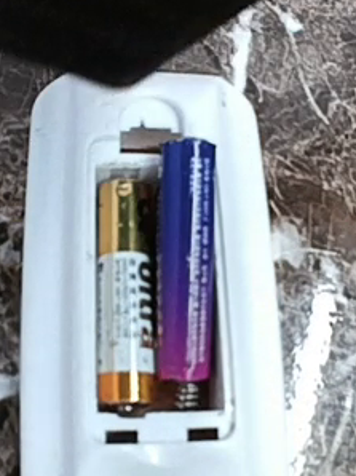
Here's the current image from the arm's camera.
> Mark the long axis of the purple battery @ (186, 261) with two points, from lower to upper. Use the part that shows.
(186, 384) and (186, 139)
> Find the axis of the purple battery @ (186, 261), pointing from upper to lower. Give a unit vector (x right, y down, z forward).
(0.00, 0.97, -0.24)
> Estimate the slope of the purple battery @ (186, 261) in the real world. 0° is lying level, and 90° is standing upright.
9 degrees
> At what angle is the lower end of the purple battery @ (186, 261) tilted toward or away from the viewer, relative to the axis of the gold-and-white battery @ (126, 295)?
away from the viewer by 8 degrees
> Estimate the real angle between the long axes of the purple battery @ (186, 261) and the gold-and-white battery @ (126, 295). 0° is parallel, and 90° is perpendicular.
8 degrees
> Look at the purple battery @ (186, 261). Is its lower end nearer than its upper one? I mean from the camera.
yep
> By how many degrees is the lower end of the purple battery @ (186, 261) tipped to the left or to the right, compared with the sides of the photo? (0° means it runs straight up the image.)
0 degrees
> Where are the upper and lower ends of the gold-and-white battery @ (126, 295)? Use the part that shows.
(123, 179) and (129, 411)
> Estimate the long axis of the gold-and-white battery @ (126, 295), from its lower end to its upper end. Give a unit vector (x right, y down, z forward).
(-0.05, -0.93, 0.36)
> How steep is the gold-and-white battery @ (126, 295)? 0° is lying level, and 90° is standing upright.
1 degree
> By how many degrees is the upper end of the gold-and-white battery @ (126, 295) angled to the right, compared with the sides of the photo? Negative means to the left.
-1
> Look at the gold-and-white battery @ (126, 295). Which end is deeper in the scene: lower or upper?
the upper end
